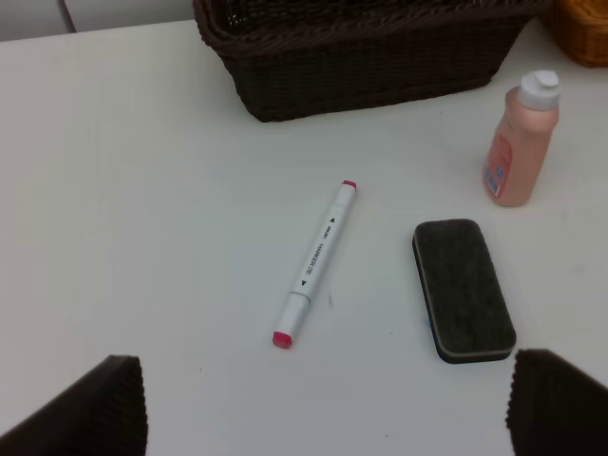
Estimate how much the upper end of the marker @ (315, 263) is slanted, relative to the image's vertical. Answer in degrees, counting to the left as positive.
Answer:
-24
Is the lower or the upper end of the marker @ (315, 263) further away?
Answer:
Upper.
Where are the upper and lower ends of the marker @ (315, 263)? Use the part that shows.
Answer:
(351, 181) and (279, 347)
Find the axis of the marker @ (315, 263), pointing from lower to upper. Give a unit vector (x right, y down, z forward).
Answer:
[0.36, -0.75, 0.55]
